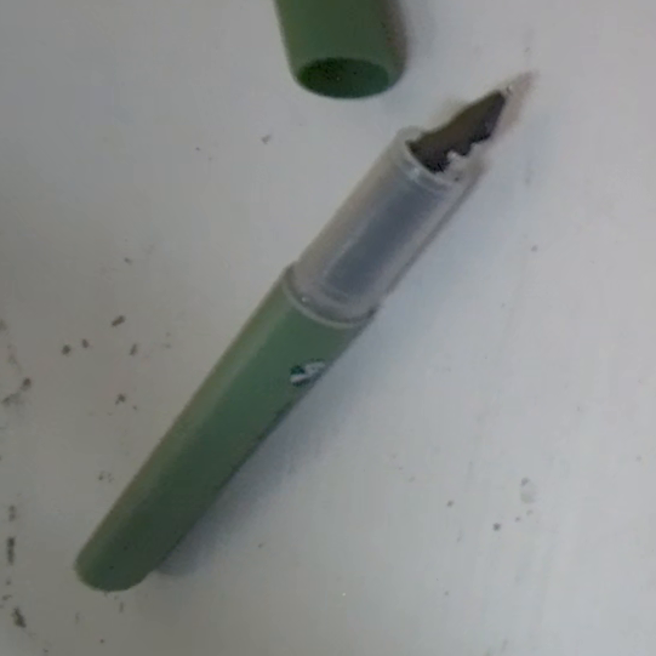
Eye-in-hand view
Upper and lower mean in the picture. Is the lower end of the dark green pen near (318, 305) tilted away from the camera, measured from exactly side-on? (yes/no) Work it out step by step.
Ends: lower (84, 584); upper (508, 79)
Axis, upper to lower (right, down, forward): [-0.45, 0.61, 0.65]
Result: yes
